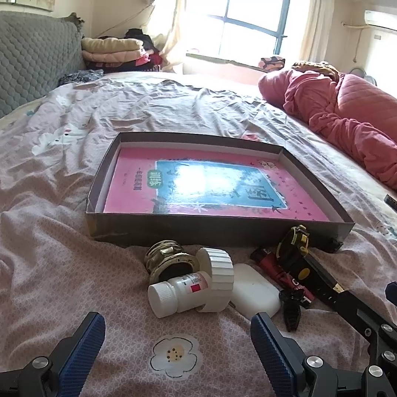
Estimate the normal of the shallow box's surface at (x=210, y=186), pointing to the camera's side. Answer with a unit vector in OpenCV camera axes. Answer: (0.15, -0.82, -0.56)
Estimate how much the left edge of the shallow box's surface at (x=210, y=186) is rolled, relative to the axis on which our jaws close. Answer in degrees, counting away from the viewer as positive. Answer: -5
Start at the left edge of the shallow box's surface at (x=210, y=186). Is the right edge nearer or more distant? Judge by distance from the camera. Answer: More distant.
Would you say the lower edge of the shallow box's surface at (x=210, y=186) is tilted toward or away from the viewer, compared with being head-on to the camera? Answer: Toward the viewer.
